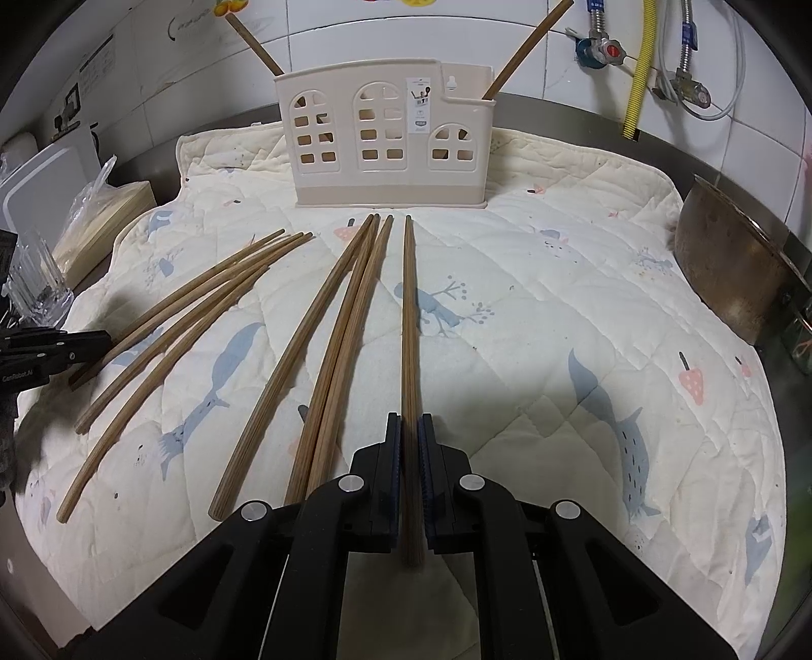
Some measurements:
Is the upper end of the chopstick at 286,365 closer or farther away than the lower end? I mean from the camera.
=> farther away
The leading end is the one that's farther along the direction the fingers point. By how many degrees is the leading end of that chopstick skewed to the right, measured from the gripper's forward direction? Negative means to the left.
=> 14
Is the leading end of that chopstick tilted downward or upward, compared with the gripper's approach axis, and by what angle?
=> up by 34 degrees
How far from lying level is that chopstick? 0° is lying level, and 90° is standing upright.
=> 0 degrees
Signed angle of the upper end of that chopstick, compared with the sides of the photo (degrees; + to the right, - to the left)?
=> 27
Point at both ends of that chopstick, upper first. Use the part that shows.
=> 373,216 and 217,521
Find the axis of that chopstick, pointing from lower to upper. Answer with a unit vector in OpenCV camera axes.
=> (0.20, -0.71, 0.68)
